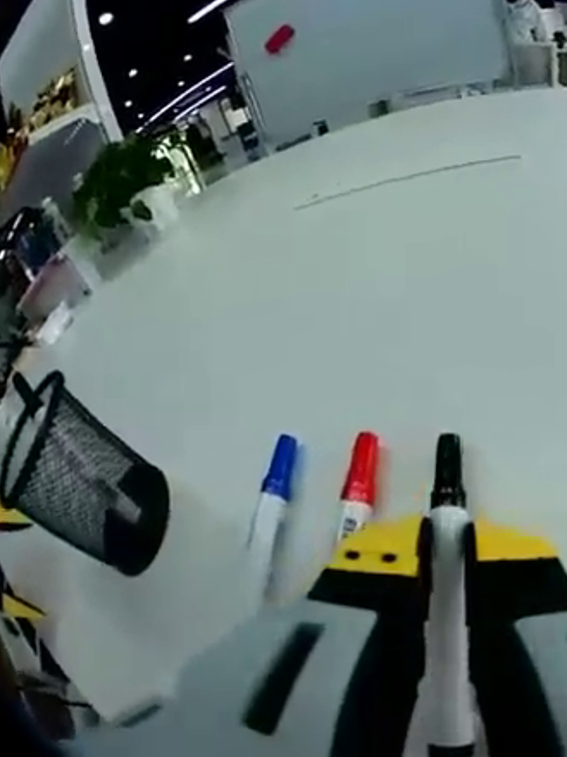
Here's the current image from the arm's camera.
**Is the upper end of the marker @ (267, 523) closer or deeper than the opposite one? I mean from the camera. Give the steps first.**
Ends: upper (289, 435); lower (252, 610)
Axis, lower to upper (right, down, forward): (0.31, -0.78, 0.54)
Result: Deeper

